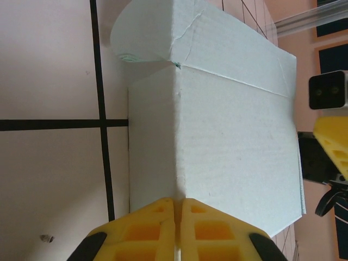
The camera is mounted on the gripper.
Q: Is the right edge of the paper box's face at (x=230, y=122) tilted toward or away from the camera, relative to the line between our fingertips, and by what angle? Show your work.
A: Normal (right, down, forward): (0.67, -0.05, -0.74)
Line between the fingertips: (1.00, 0.00, 0.00)
Result: Away by 42 degrees
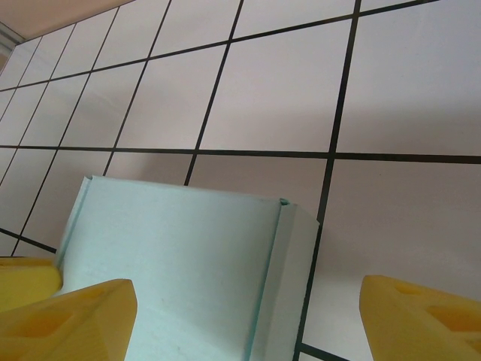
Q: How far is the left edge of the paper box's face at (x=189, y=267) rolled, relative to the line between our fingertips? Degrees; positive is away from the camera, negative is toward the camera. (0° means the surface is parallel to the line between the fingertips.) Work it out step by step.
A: Normal (right, down, forward): (-0.48, -0.32, -0.81)
Line between the fingertips: (1.00, -0.02, -0.01)
Result: 28
